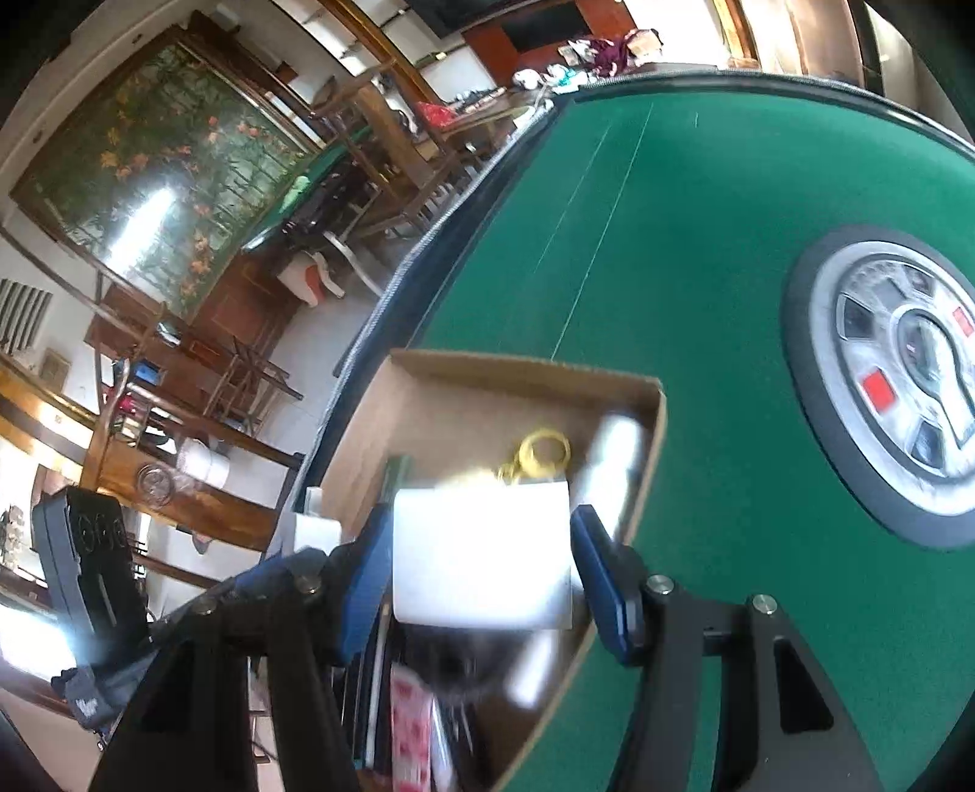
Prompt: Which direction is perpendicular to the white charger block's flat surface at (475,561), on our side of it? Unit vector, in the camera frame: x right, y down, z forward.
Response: [-0.17, -0.41, -0.90]

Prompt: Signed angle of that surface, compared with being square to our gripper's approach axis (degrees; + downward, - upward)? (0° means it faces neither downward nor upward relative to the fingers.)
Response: -37

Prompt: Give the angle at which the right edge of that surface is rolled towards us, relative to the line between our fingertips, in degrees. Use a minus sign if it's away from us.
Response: 10

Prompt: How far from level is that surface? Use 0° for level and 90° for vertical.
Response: 21°

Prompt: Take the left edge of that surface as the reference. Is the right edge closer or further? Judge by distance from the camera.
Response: Closer

